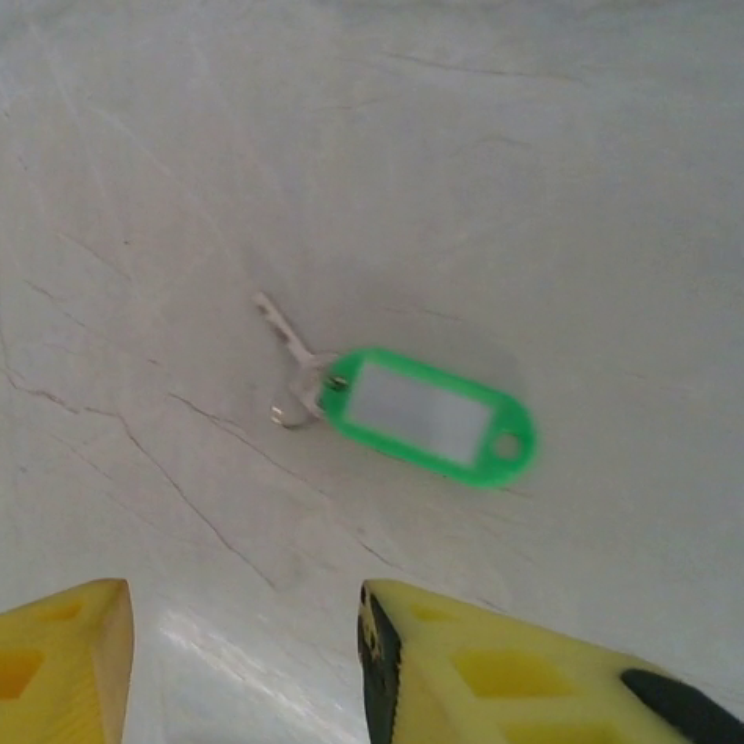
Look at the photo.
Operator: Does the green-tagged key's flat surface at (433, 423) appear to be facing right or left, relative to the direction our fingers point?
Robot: Left.
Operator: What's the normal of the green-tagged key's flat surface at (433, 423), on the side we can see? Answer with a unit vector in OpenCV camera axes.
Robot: (0.00, -0.01, -1.00)
